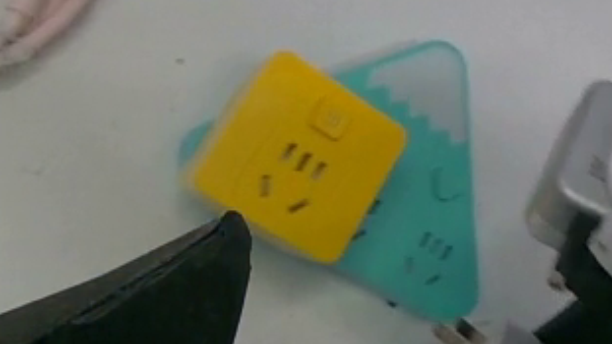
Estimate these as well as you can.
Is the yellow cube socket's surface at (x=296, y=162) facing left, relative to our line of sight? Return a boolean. false
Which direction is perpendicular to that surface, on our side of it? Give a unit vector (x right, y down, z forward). [0.23, -0.03, -0.97]
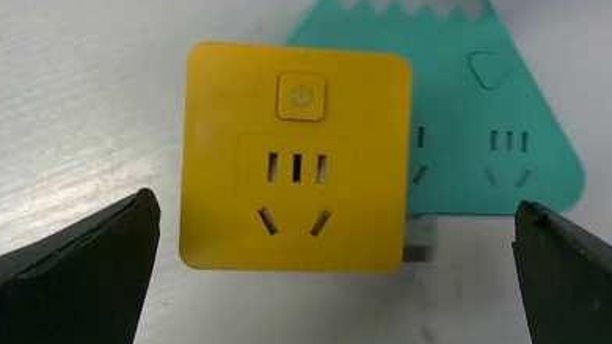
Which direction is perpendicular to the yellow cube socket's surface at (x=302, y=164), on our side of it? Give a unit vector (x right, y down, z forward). [0.08, -0.02, -1.00]
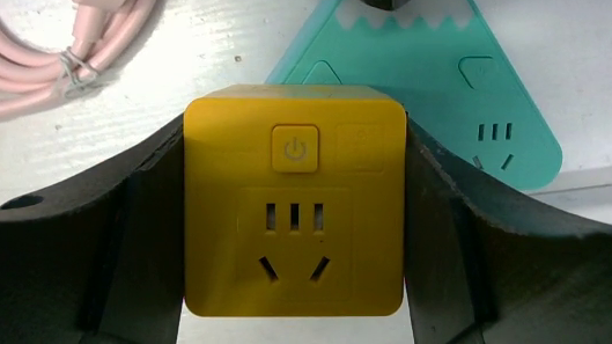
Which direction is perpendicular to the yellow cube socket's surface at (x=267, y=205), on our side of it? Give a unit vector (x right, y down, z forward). [0.01, 0.13, -0.99]
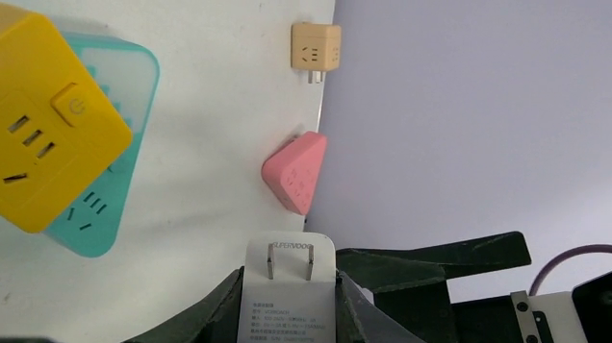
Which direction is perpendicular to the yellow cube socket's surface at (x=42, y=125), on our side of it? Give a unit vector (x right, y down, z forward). [0.84, 0.30, -0.46]
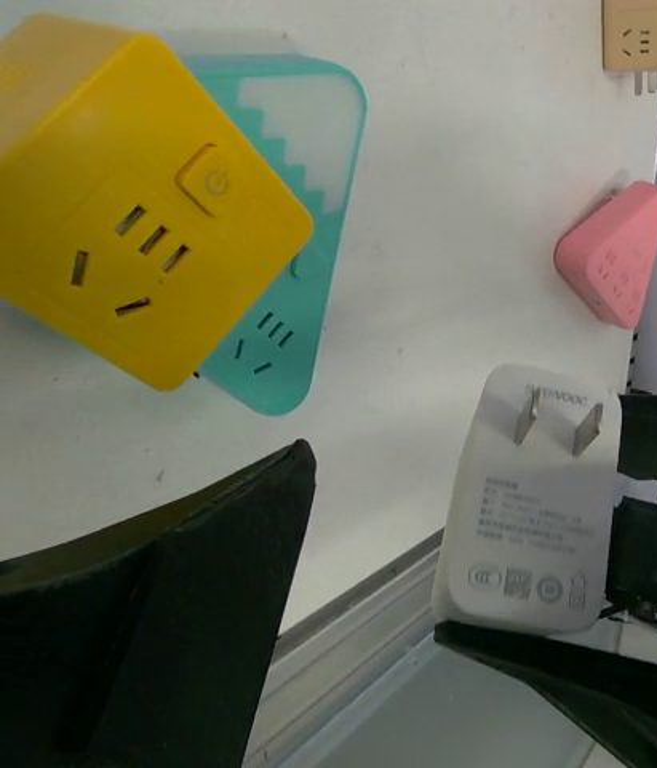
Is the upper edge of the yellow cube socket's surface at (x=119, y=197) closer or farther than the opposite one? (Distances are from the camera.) closer
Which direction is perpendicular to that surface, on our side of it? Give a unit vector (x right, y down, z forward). [0.57, 0.38, -0.73]
